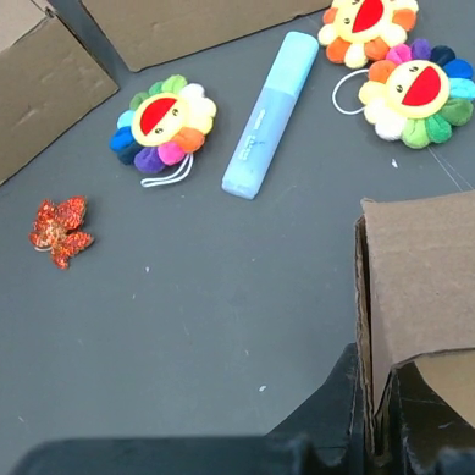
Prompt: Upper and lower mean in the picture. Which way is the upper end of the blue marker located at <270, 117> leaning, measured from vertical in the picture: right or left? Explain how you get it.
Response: Ends: upper <305, 32>; lower <237, 196>
Result: Right

